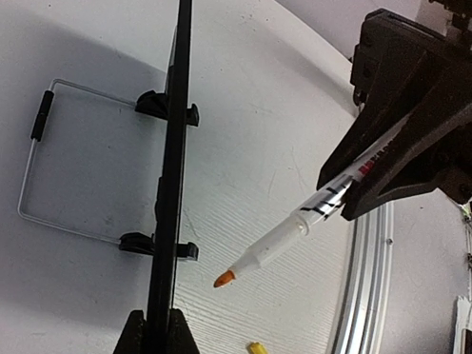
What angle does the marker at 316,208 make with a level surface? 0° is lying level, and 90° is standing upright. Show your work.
Ends: left 216,289; right 407,116
Axis, right to left (right, down, forward): (-0.77, 0.56, -0.30)
Up: (0.54, -0.37, -0.76)
Result: 23 degrees

